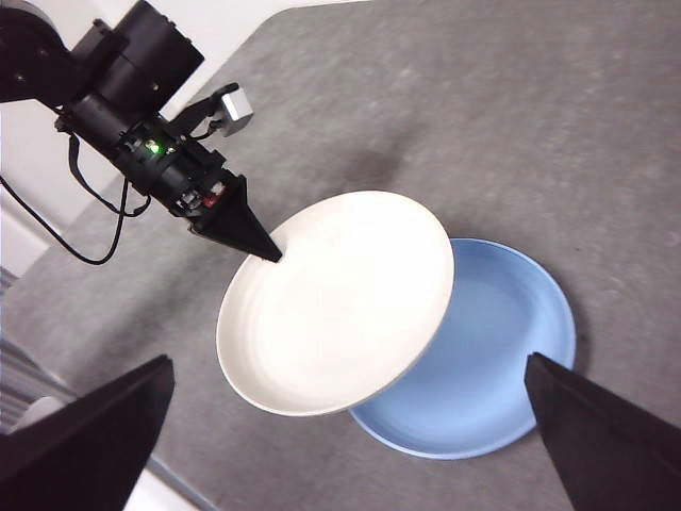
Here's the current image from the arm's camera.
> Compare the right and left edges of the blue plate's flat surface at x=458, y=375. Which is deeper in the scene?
left
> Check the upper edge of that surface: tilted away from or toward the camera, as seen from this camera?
away
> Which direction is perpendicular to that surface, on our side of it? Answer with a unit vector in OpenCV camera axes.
(-0.33, -0.58, -0.75)
